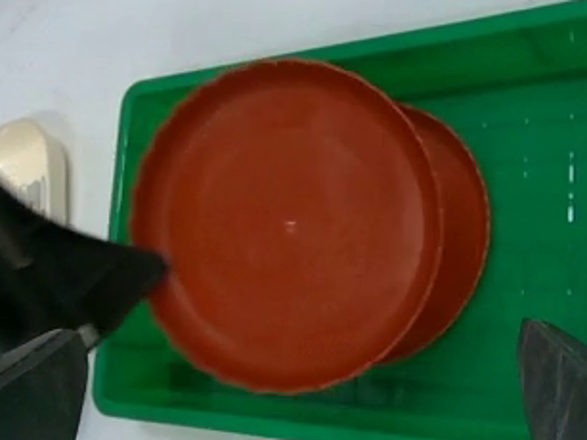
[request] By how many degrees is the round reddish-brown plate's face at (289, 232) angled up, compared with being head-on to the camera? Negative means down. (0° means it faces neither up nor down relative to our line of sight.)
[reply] 2
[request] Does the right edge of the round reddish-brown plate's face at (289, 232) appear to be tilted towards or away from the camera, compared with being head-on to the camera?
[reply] Towards the camera.
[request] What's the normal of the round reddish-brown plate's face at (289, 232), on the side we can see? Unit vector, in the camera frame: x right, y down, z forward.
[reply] x=-0.36, y=-0.05, z=-0.93
